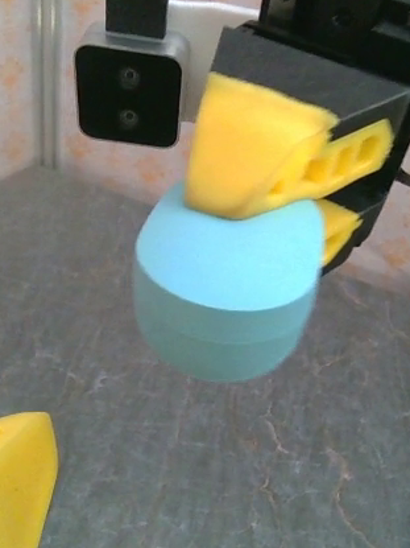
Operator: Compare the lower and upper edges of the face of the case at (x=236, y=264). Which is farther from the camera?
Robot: Upper
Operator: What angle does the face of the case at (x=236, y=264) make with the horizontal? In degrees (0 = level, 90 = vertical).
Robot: 10°
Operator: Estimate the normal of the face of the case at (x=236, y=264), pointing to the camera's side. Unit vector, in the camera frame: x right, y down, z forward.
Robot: (0.06, -0.70, -0.71)
